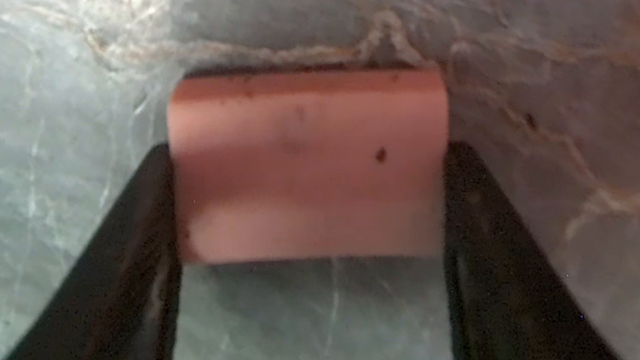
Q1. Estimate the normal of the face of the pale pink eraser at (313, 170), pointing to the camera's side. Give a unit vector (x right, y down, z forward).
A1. [0.01, 0.48, -0.88]

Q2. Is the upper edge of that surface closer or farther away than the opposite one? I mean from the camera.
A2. closer

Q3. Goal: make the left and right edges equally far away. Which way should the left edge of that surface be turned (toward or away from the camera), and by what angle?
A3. 0 degrees

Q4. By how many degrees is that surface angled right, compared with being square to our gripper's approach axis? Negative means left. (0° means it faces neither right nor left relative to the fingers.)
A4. 0

